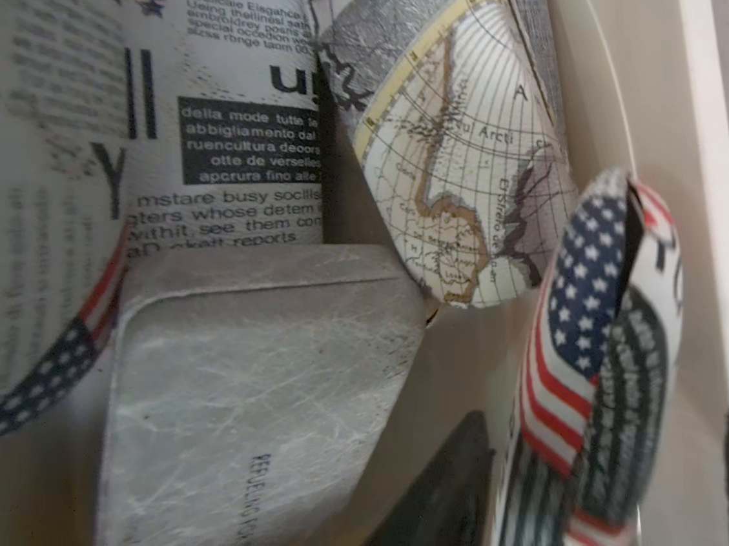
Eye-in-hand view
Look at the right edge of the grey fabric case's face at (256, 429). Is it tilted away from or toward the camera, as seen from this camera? away from the camera
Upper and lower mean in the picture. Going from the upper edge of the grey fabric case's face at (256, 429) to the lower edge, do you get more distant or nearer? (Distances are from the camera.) more distant
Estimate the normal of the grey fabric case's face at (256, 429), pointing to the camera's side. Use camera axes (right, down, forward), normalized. [0.18, 0.67, -0.72]
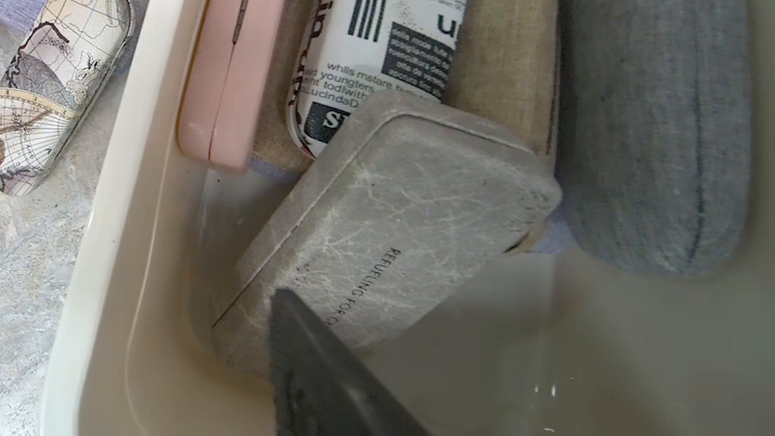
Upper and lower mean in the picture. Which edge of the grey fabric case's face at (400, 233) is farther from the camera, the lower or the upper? the lower edge
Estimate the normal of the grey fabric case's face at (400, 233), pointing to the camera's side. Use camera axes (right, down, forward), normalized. [0.25, 0.71, -0.66]
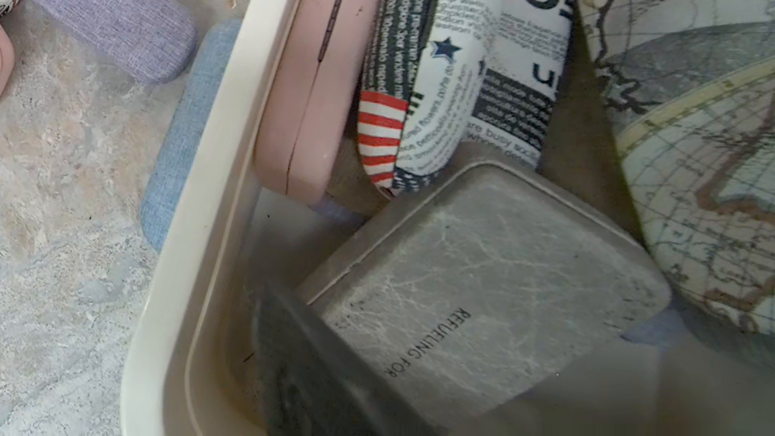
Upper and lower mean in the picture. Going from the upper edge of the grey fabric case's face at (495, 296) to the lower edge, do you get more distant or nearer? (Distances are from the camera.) more distant
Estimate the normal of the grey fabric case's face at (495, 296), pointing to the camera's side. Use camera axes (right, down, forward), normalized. [0.10, 0.53, -0.84]
